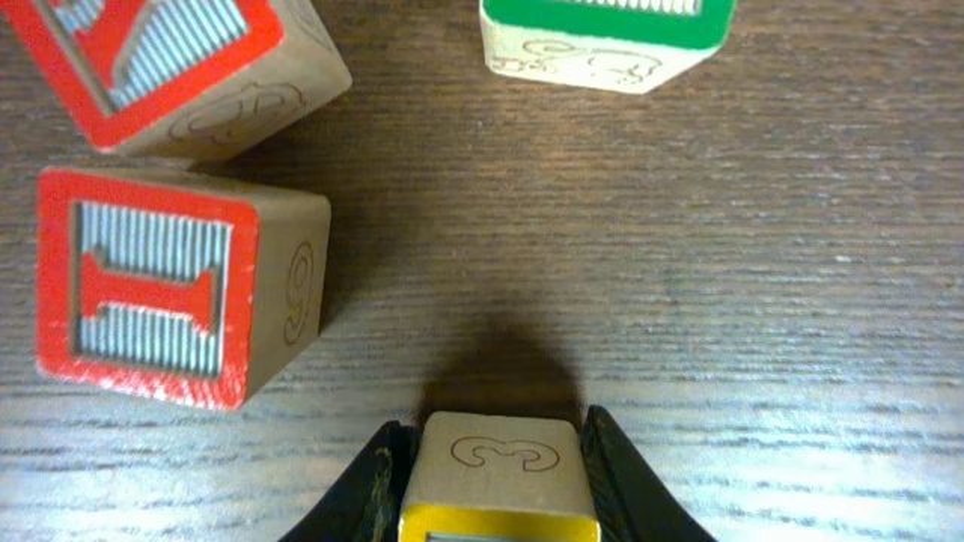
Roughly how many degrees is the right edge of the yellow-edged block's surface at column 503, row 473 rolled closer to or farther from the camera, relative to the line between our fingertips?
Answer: farther by 1°
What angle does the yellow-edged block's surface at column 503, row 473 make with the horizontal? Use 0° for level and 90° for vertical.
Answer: 85°
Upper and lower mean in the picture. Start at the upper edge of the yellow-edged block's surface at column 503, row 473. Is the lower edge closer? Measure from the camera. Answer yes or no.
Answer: yes
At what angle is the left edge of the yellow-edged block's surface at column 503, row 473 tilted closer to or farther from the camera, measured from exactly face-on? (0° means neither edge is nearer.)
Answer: closer by 5°
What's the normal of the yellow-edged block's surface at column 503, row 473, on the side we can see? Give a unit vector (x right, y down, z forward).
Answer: x=0.03, y=-0.96, z=-0.26
